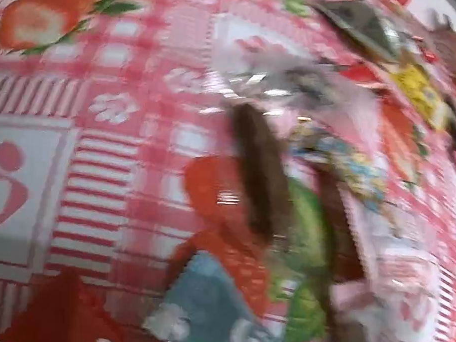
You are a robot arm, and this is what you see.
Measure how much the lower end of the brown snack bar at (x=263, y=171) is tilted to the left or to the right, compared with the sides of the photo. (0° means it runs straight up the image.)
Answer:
To the right by 12°
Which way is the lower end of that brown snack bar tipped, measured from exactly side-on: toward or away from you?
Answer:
Toward me
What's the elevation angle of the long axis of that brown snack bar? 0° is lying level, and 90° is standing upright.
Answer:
2°
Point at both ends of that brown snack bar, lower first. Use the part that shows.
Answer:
(x=275, y=241) and (x=247, y=102)
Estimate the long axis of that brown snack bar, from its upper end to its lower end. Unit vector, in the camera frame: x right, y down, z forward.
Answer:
[0.13, 0.90, -0.42]
